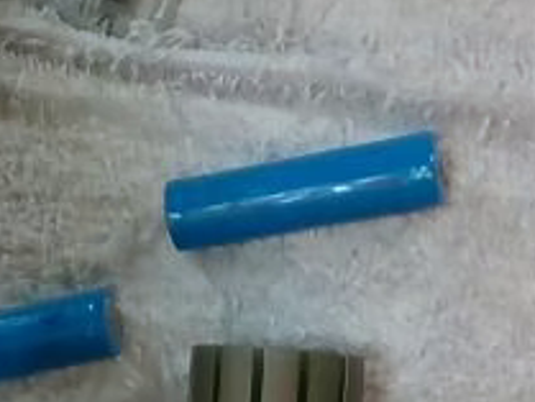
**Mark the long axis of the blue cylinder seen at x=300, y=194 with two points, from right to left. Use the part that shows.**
x=441, y=168 and x=166, y=220

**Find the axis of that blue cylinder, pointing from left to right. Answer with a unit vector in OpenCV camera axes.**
x=0.97, y=-0.18, z=-0.17

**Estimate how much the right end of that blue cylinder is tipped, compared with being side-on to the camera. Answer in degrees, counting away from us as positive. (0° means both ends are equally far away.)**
-8

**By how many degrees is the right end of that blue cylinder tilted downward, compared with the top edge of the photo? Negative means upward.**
-11

